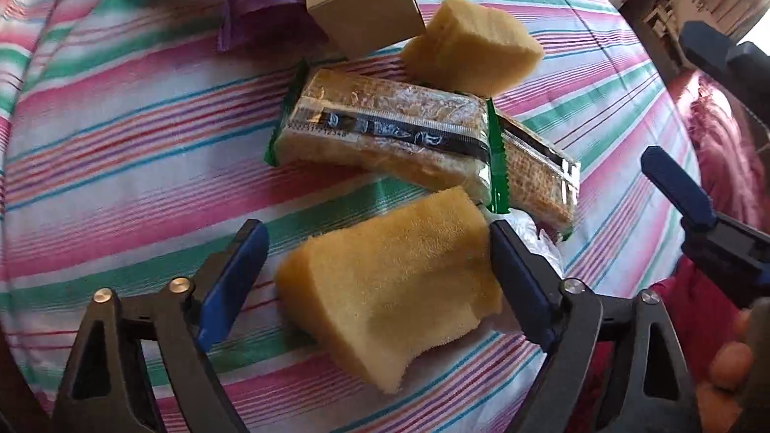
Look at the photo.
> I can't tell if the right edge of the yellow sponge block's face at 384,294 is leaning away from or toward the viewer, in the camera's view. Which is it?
away from the viewer
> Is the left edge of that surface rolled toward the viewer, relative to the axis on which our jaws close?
yep
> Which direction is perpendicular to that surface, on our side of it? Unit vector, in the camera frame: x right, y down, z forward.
(0.56, -0.19, -0.81)
